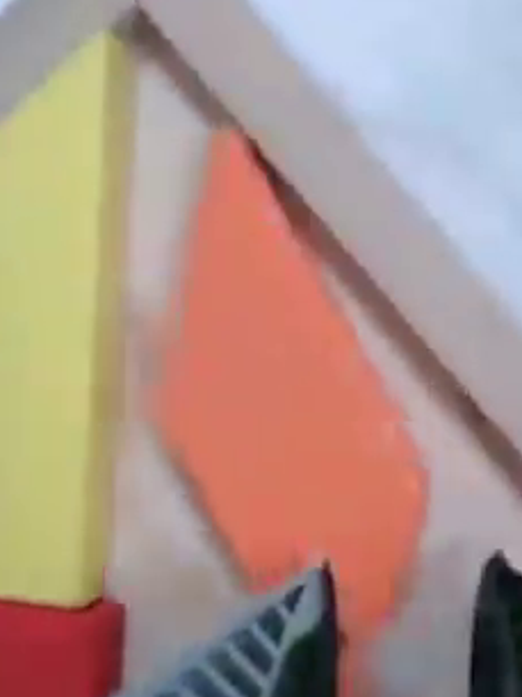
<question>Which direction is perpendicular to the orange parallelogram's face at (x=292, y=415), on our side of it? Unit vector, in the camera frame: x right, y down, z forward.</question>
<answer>x=-0.21, y=0.04, z=-0.98</answer>
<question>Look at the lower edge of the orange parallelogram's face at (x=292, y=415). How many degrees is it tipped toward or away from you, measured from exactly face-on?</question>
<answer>Away by 6°</answer>
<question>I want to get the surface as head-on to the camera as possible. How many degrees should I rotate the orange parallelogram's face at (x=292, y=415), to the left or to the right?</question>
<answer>Turn it right by 11°</answer>
